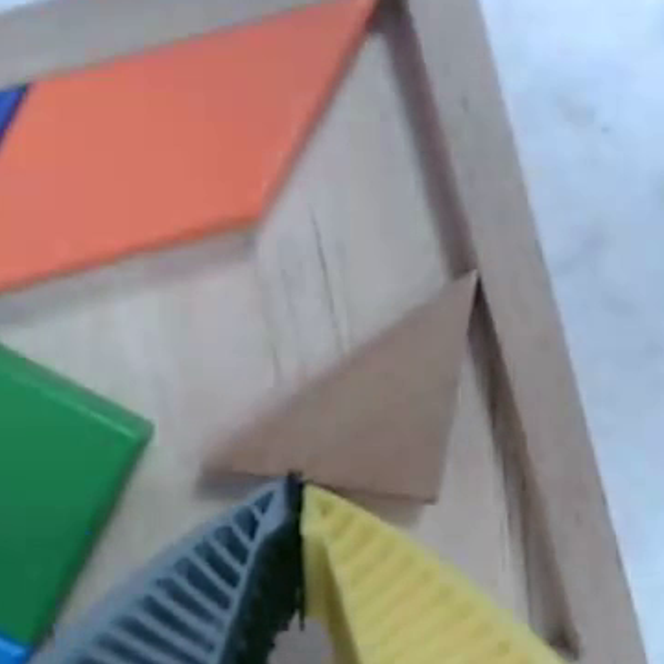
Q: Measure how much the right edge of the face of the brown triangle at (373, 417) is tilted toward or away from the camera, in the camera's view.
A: 3 degrees away from the camera
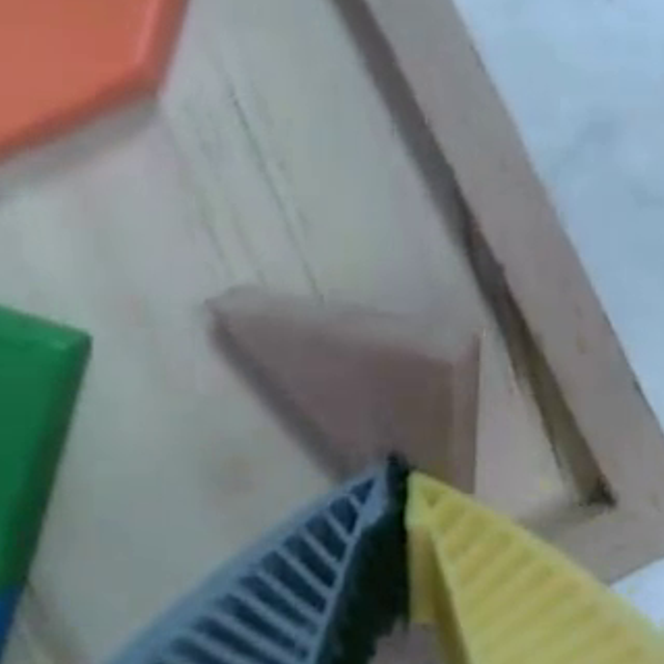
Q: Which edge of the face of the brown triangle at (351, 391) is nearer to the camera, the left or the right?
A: the right edge
